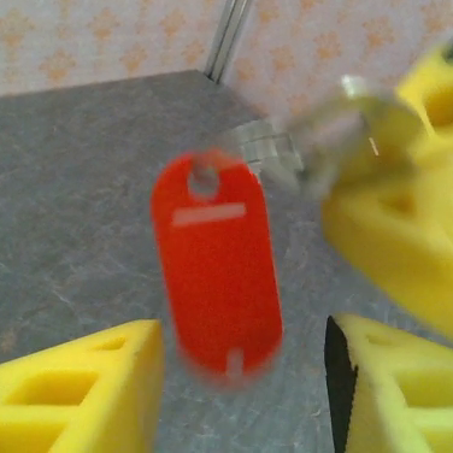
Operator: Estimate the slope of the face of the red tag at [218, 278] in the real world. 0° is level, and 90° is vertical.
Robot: 65°
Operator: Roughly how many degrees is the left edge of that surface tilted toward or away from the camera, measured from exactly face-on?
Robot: Toward by 4°
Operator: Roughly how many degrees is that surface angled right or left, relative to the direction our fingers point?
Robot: Right by 7°
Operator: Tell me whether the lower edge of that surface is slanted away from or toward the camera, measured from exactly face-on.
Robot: Away
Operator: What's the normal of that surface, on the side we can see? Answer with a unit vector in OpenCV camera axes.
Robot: (0.08, 0.30, -0.95)
